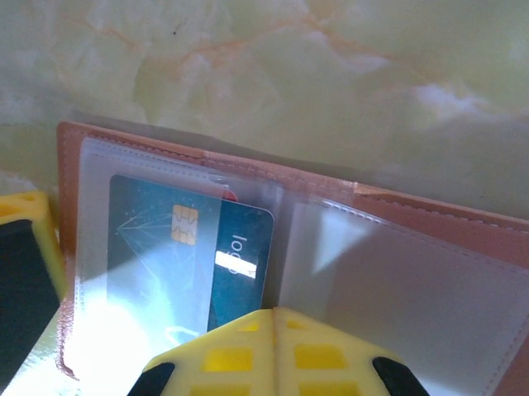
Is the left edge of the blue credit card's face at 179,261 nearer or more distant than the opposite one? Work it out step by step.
Normal (right, down, forward): x=-0.34, y=0.20, z=-0.92
Result: more distant
